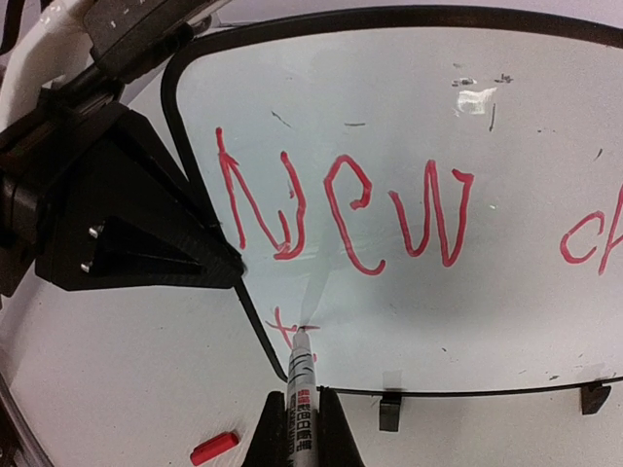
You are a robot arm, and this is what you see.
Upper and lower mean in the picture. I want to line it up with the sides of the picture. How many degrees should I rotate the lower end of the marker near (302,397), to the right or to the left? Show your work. Ends: lower (303,466); upper (301,328)
Result: turn it 1 degree left
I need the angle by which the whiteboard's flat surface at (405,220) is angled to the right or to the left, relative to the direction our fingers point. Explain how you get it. Normal (right, down, forward): (-0.17, 0.64, -0.74)
Fingers: (-0.02, -0.44, 0.90)
Result: 11 degrees left
